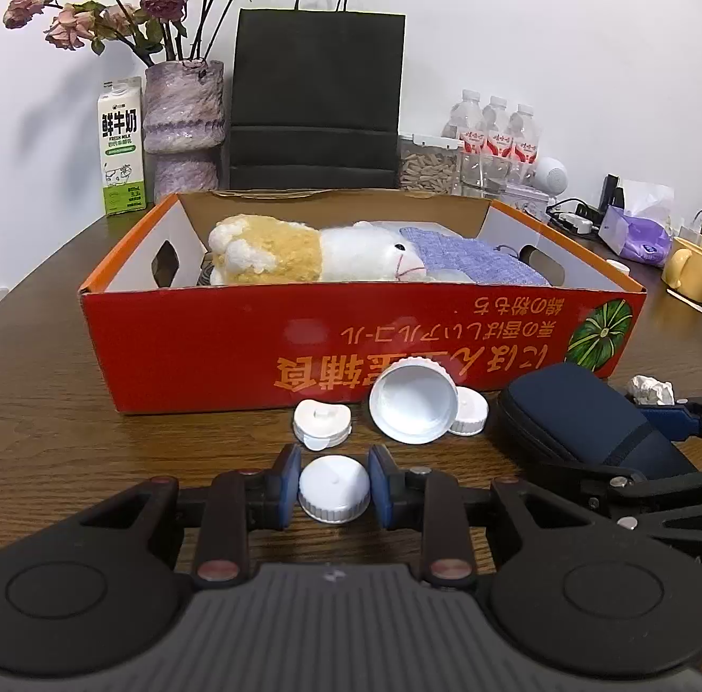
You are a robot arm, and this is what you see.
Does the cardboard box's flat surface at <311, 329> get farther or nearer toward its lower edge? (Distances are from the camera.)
farther

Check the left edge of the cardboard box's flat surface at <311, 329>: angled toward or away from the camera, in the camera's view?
toward the camera

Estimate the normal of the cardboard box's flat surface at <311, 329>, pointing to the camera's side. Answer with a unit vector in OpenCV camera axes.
x=0.20, y=0.59, z=-0.79

